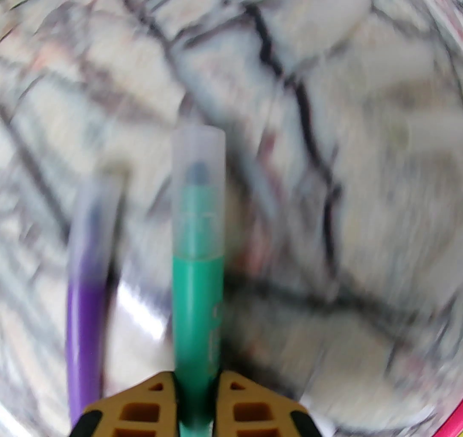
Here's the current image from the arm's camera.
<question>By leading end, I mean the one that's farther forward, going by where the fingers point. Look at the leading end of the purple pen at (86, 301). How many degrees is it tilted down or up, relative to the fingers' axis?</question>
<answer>up by 66°</answer>
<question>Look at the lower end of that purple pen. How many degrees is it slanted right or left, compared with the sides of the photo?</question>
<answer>left by 4°</answer>
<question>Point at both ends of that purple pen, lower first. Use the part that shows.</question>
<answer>(86, 425) and (102, 173)</answer>
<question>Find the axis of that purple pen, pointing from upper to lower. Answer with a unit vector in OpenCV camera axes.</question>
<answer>x=-0.18, y=0.98, z=0.03</answer>
